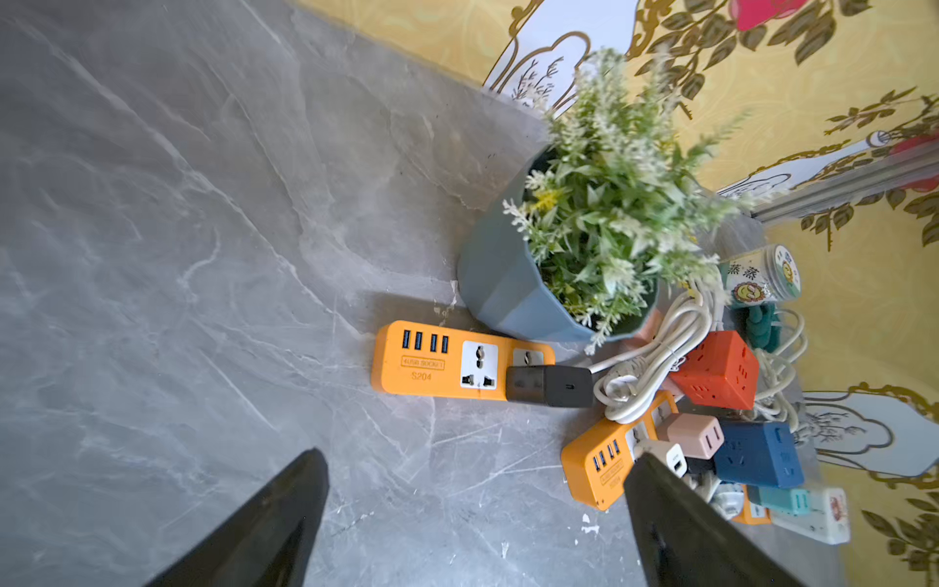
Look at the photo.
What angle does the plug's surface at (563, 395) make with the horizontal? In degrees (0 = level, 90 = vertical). 6 deg
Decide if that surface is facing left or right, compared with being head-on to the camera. Right
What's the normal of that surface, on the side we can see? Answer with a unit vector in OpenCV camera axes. (0.39, -0.25, -0.89)
